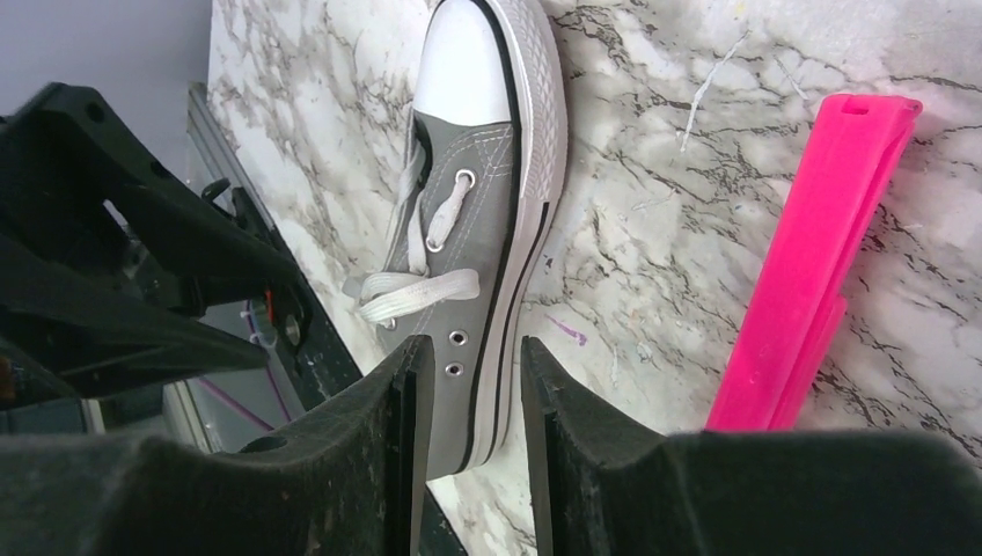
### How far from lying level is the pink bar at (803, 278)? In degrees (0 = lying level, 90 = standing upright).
1 deg

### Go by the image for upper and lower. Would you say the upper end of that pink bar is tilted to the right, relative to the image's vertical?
yes

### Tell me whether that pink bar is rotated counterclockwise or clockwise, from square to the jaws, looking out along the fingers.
CW

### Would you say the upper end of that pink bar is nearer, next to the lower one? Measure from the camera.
yes

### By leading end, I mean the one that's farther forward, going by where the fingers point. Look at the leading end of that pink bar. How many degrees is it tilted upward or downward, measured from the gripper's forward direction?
61 deg up

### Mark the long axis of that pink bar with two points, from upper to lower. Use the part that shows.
(870, 93) and (742, 443)

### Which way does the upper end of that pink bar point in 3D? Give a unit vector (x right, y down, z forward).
(0.13, -0.93, -0.34)

